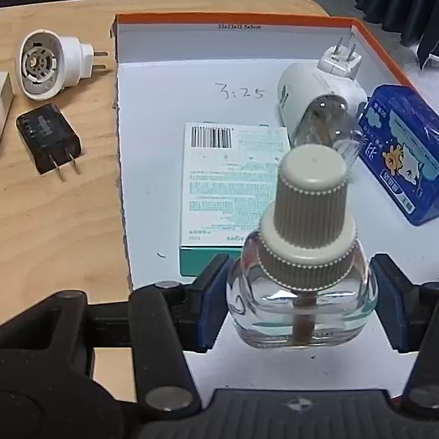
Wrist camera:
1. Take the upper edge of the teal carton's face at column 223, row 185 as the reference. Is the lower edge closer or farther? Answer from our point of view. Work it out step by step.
Normal (right, down, forward): x=0.07, y=-0.60, z=-0.79
Result: closer
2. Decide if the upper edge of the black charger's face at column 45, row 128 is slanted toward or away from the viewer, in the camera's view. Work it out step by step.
Normal (right, down, forward): x=0.07, y=-0.59, z=-0.80
Result: away
